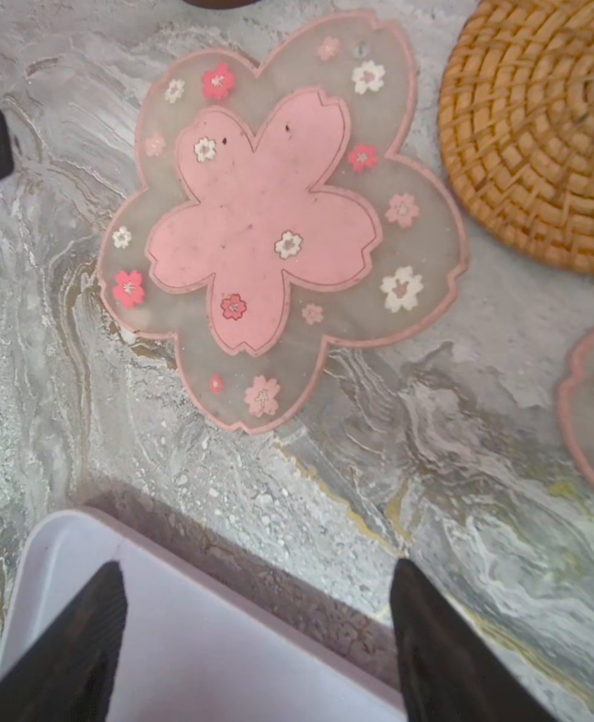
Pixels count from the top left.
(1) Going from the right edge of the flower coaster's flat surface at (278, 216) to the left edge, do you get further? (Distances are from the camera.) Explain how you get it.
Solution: Normal (right, down, forward): x=-0.26, y=-0.04, z=-0.97
Result: yes
